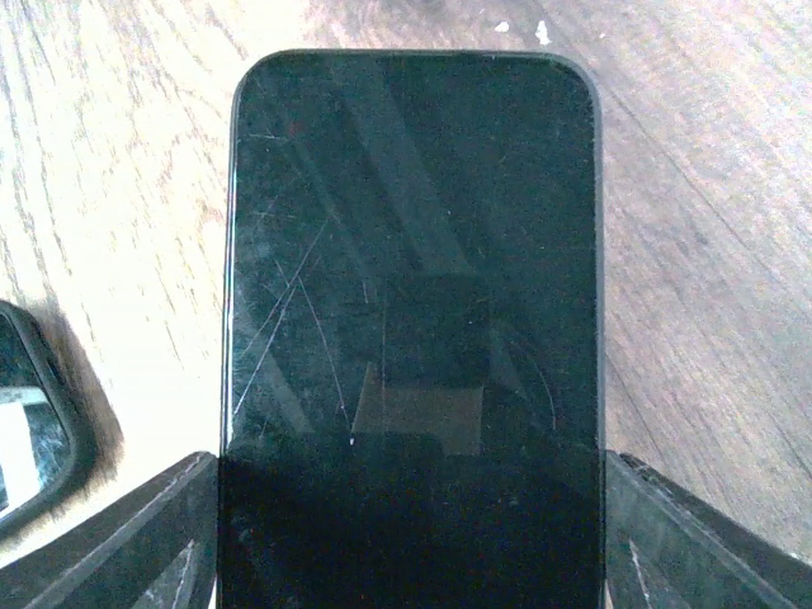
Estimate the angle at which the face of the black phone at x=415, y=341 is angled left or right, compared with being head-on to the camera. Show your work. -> Normal (right, down, forward): x=0.00, y=-0.09, z=-1.00
Result: 1 degree right
